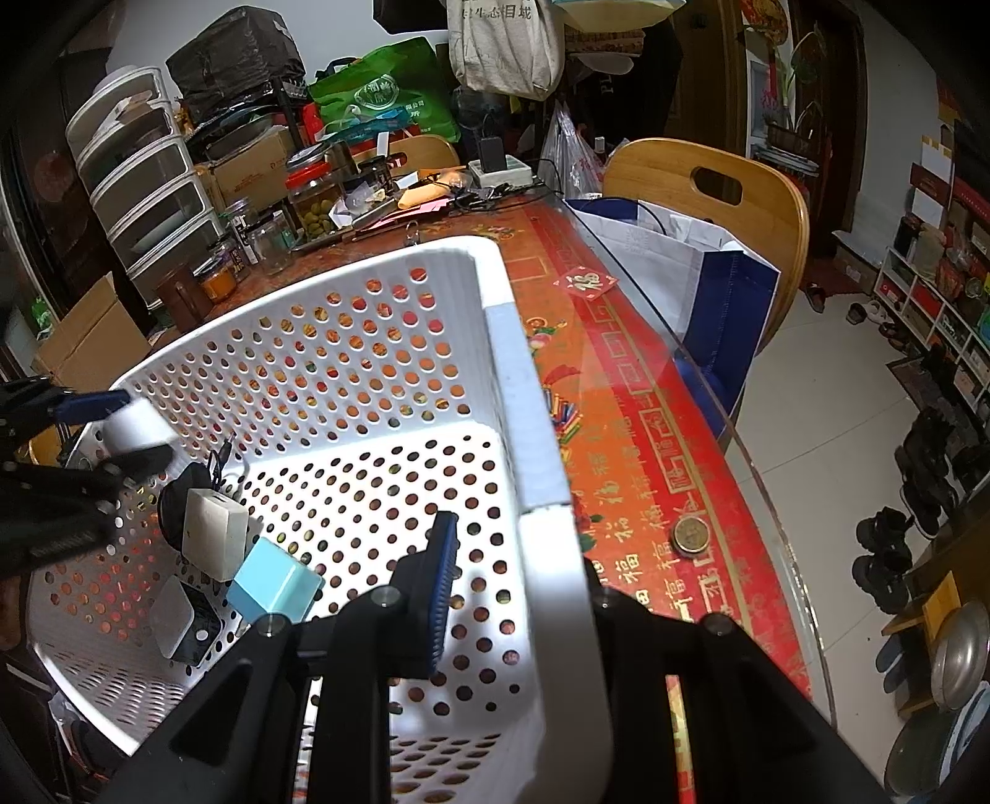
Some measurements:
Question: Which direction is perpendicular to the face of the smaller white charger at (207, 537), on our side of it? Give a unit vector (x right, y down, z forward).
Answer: x=-0.11, y=-0.21, z=-0.97

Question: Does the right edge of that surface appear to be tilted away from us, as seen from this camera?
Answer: no

